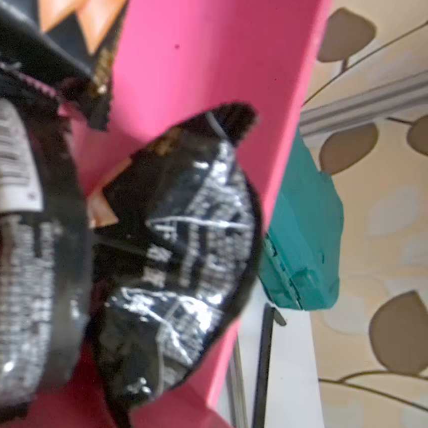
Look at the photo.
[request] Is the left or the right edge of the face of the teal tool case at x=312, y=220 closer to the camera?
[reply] Left.
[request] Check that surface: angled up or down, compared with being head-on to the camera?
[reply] Up.
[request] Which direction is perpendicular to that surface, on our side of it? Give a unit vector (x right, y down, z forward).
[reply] [0.91, -0.18, -0.36]
